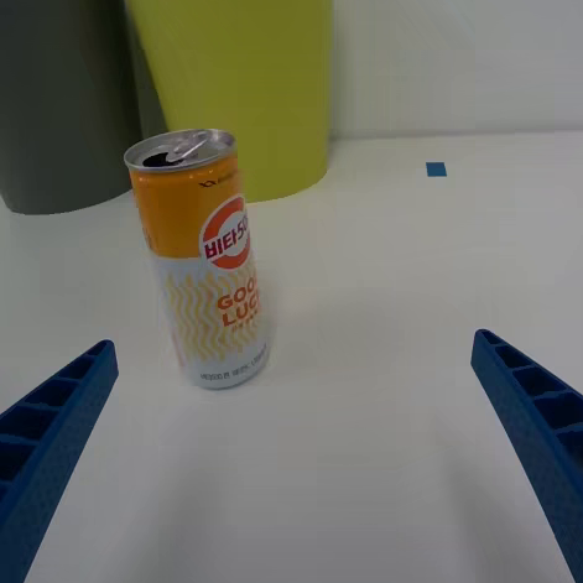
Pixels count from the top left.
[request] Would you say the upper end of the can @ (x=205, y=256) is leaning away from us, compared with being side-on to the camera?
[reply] No.
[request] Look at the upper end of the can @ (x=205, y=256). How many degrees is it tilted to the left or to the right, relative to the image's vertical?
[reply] 10° to the left.
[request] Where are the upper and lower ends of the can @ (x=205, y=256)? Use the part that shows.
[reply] (x=183, y=130) and (x=227, y=386)
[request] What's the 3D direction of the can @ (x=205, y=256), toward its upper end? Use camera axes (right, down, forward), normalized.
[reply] [-0.07, -0.80, -0.59]
